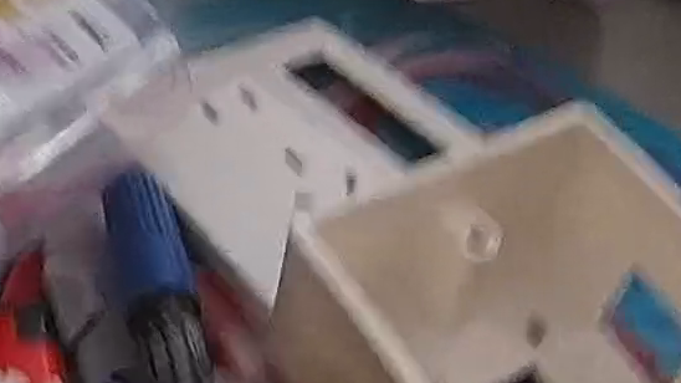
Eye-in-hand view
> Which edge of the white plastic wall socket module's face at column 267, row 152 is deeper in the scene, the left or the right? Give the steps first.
Normal (right, down, forward): [0.16, -0.77, -0.62]
Result: right
